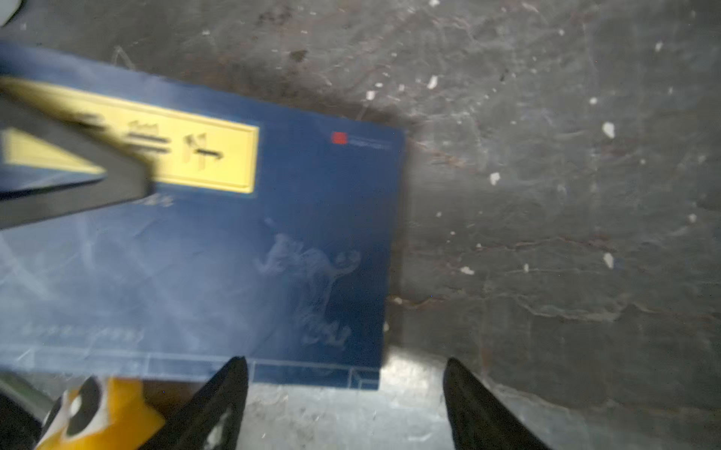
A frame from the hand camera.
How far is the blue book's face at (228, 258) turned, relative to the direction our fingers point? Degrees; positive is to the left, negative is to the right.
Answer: -6
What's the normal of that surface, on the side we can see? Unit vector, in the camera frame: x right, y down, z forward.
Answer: (0.17, -0.02, -0.99)
